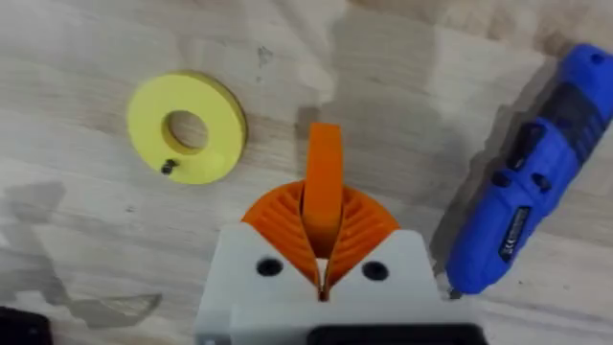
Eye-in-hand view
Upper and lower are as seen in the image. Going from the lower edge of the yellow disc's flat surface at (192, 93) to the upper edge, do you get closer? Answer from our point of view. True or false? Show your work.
Normal (right, down, forward): [-0.05, 0.49, -0.87]
Result: True
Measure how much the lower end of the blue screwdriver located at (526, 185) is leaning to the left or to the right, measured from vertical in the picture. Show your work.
Ends: lower (454, 299); upper (612, 49)
Result: To the left by 32 degrees
